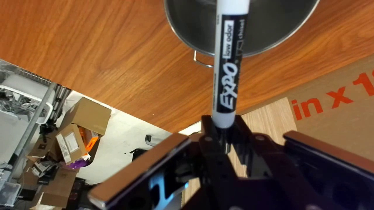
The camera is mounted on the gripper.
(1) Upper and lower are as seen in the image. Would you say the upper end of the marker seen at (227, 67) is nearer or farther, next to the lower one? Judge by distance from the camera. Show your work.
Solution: Ends: upper (234, 0); lower (221, 128)
Axis, lower to upper (right, down, forward): (-0.02, -0.83, -0.55)
Result: Nearer.
